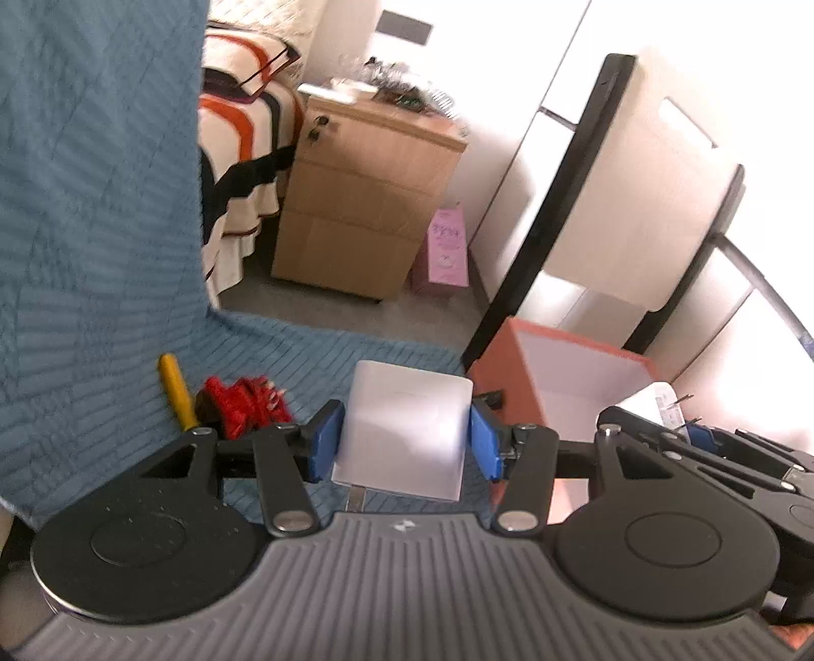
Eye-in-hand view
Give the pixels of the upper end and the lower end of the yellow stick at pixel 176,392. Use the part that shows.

163,354 and 191,429

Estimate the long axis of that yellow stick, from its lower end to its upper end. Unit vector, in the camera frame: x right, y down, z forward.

[-0.48, -0.86, 0.17]

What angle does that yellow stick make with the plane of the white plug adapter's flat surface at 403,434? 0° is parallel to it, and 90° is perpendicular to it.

9°

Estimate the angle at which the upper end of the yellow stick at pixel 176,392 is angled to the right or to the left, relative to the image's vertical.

20° left

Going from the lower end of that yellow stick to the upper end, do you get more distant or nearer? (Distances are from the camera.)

more distant

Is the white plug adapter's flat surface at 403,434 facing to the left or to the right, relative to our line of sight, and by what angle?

1° right

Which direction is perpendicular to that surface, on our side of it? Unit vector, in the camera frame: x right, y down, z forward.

[0.03, -0.38, -0.93]

